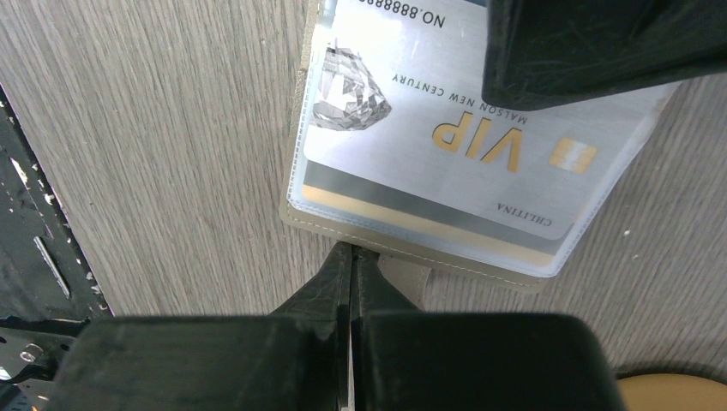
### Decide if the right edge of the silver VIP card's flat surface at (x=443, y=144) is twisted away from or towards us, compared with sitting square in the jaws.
towards us

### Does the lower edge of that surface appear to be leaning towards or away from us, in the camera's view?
away from us

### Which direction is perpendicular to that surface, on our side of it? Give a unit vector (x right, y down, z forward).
(-0.14, 0.48, -0.87)

